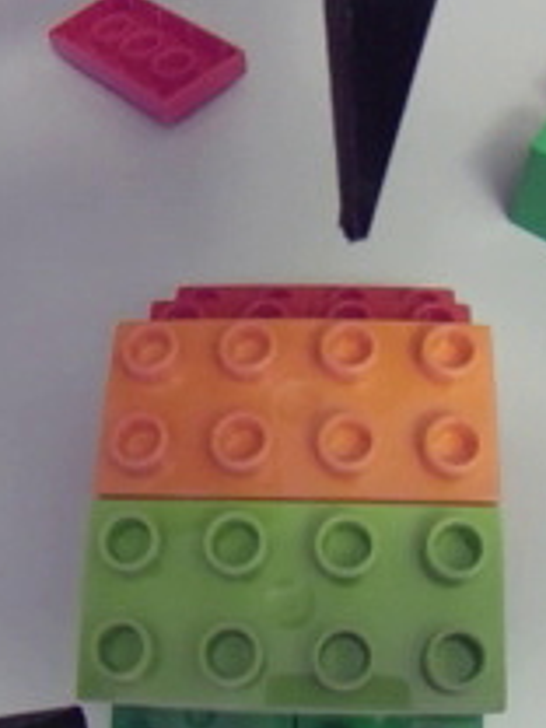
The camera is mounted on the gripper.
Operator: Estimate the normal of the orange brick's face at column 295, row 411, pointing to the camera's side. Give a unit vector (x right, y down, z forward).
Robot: x=-0.08, y=-0.47, z=-0.88
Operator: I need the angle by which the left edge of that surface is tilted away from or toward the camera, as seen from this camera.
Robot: 3° away
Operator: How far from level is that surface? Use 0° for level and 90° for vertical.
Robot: 1°
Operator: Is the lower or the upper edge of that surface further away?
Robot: upper
